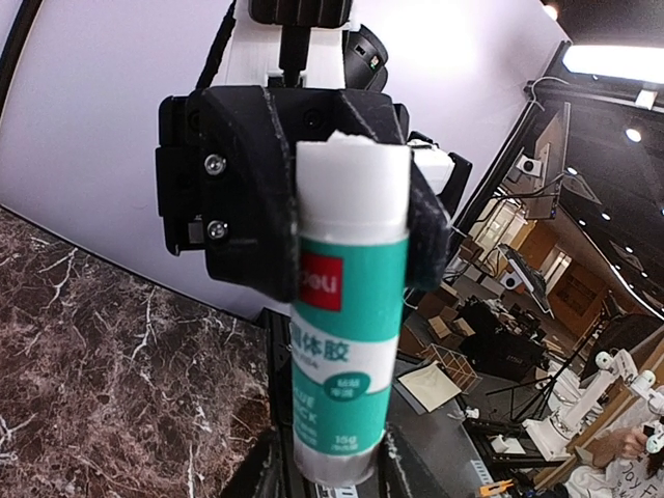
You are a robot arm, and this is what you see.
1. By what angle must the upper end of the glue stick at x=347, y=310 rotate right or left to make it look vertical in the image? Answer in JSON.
{"turn": "left", "degrees": 3}
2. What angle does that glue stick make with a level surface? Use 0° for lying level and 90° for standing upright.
61°
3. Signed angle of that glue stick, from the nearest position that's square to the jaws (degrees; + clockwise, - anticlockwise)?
3
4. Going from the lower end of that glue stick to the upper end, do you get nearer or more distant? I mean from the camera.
nearer
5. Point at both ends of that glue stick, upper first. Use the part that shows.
x=354, y=132 and x=335, y=487
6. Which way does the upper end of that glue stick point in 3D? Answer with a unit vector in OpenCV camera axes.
(0.03, -0.96, -0.28)
